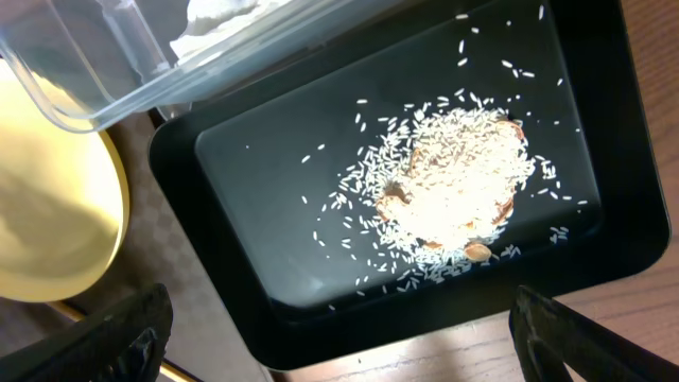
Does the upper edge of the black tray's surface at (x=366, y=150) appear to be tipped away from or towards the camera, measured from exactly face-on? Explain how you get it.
Normal (right, down, forward): x=-0.10, y=0.26, z=-0.96
Result: towards the camera
